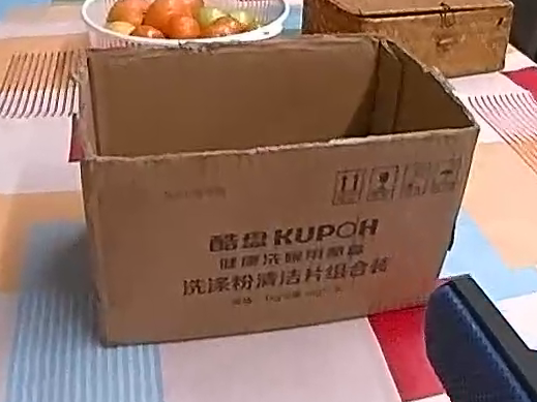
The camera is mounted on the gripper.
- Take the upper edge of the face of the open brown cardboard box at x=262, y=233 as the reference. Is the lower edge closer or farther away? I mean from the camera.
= Farther away.
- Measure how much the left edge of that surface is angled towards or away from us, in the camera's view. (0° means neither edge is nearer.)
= Towards by 16 degrees.
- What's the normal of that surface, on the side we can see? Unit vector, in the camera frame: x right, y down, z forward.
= [0.22, 0.61, -0.76]
